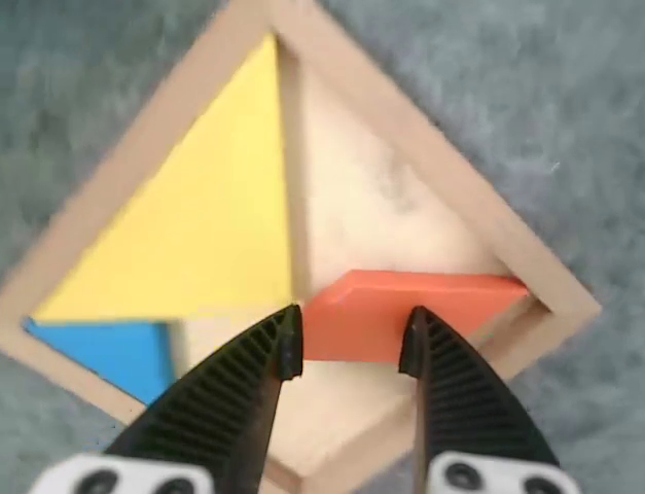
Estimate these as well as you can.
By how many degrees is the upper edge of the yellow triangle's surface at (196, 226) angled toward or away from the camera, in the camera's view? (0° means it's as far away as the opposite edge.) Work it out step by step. Normal (right, down, forward): x=-0.02, y=0.43, z=-0.90
Result: 24 degrees toward the camera
